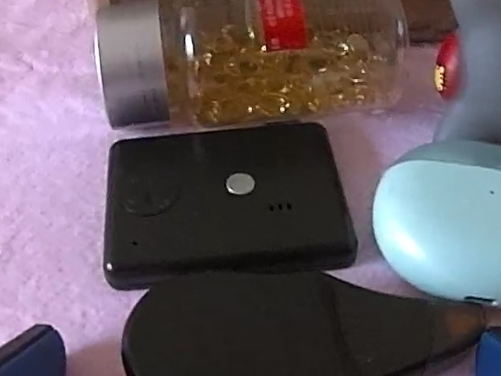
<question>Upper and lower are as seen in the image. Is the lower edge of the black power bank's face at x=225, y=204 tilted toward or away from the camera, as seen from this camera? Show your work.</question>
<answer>Normal (right, down, forward): (-0.01, -0.65, -0.76)
Result: Toward the camera.</answer>
